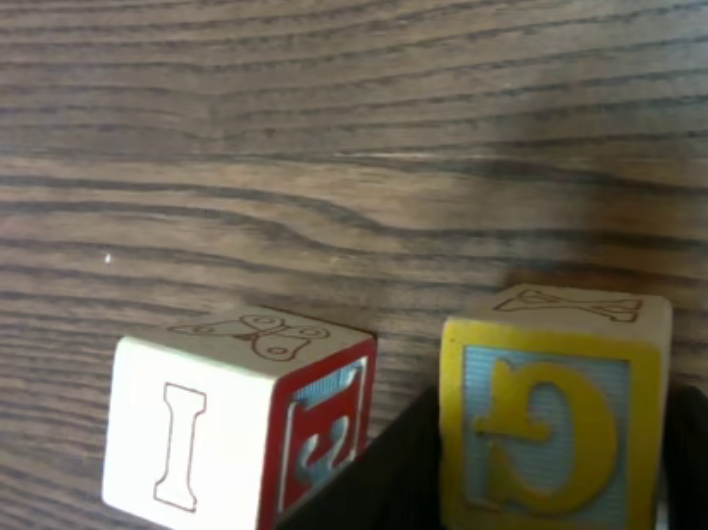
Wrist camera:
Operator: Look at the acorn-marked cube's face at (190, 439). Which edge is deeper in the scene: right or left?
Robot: left
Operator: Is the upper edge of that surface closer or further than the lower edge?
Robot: closer
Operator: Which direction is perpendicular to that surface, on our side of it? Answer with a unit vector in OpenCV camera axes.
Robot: x=-0.54, y=0.10, z=-0.84
